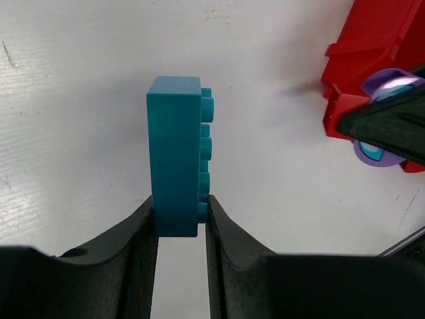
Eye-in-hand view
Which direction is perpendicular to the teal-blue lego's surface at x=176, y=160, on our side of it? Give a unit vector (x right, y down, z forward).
(0.10, 0.43, -0.90)
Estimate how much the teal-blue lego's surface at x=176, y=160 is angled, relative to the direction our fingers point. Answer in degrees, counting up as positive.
24
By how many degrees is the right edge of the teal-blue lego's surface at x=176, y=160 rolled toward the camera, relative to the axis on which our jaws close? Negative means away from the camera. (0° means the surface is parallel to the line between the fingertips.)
-3
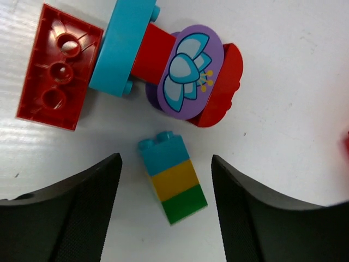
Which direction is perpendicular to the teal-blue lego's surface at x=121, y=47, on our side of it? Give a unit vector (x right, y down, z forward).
(0.35, 0.26, -0.90)
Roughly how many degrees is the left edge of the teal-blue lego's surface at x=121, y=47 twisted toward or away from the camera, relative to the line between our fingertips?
21° toward the camera
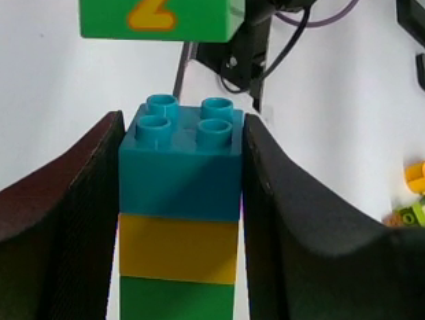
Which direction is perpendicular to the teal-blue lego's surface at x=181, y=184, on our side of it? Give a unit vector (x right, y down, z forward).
(-0.05, 0.51, -0.86)
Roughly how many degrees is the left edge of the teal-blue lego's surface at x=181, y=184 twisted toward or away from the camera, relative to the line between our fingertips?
3° away from the camera
